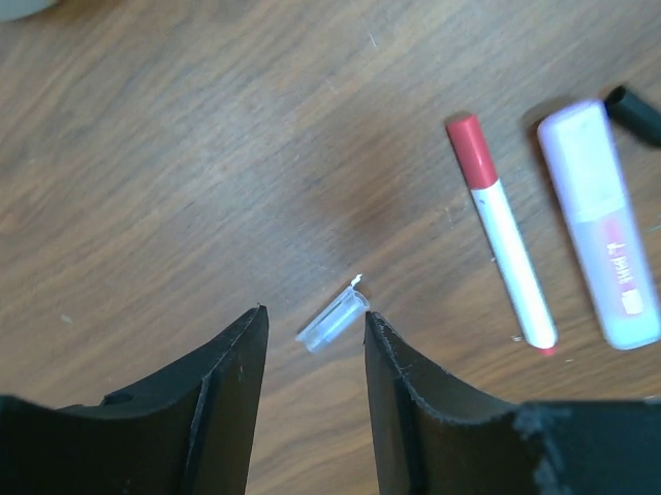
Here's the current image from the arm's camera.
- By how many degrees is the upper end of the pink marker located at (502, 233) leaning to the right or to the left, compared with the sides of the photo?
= 21° left
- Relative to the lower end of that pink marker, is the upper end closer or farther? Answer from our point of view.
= Closer
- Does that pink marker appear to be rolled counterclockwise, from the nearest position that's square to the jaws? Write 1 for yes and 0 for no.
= 1
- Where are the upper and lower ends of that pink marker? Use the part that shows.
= (458, 119) and (547, 354)
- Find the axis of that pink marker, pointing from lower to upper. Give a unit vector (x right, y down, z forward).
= (-0.45, -0.85, -0.27)
